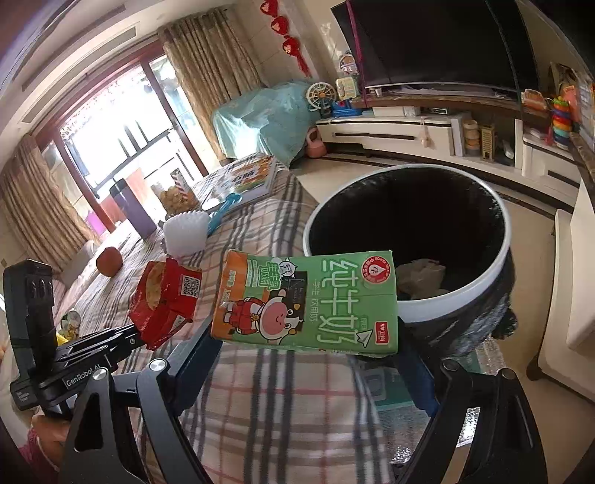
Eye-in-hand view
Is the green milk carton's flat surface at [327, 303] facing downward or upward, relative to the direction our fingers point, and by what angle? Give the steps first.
Normal (right, down, forward): x=-0.21, y=-0.51, z=-0.83
Fingers: x=0.02, y=-0.20, z=0.98
Result: 43° up.

